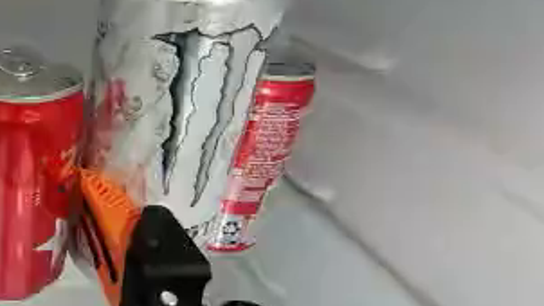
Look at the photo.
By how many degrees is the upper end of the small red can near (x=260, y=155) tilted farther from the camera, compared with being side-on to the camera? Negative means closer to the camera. -23
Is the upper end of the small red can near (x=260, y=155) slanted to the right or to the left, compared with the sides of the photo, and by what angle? 21° right
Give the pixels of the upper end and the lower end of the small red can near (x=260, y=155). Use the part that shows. (x=299, y=52) and (x=222, y=254)
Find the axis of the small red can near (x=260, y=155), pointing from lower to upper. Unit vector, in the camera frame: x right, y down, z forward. x=0.31, y=-0.88, z=-0.36
